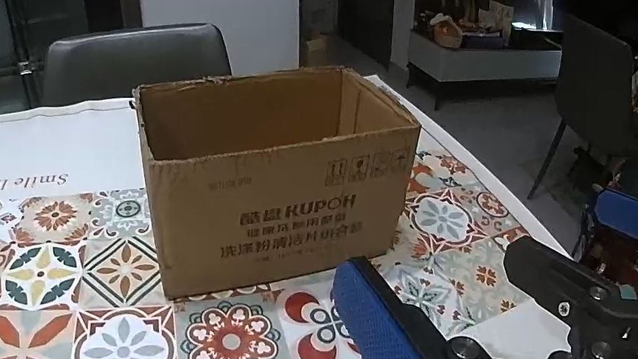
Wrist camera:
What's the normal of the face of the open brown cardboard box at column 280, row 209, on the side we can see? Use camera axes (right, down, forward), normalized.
(0.40, 0.57, -0.72)
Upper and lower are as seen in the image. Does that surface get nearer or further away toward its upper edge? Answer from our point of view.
Nearer.
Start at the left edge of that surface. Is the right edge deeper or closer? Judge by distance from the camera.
Deeper.
